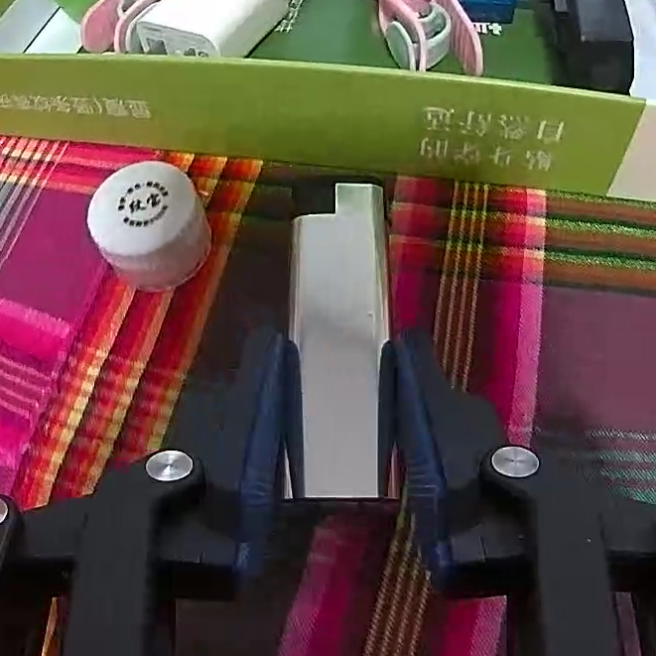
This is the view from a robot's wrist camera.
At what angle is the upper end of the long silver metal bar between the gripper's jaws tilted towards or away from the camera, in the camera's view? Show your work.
Ends: upper 336,182; lower 340,500
Axis, lower to upper (right, down, forward): x=0.00, y=-0.92, z=0.39
Result: 23° away
